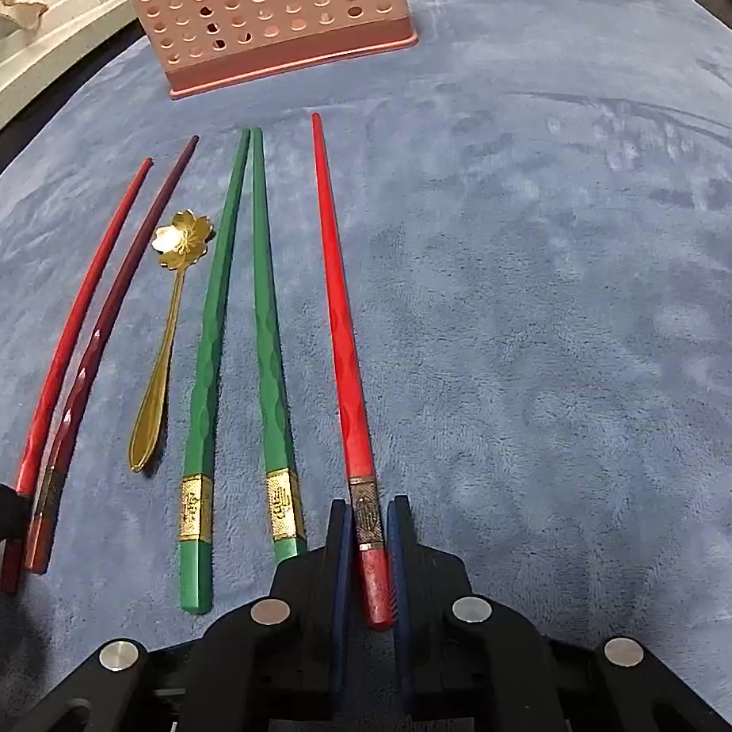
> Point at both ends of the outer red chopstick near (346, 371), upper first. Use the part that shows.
(315, 114) and (382, 628)
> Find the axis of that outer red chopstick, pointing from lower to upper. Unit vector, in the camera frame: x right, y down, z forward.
[-0.13, -0.82, 0.56]
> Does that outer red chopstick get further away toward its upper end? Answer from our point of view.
yes
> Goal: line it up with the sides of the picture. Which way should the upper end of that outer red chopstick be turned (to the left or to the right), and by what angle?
turn it 7° right
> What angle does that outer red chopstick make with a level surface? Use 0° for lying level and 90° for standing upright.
1°
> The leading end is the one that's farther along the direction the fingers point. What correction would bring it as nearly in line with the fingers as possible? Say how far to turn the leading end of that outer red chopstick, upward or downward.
turn it 44° down
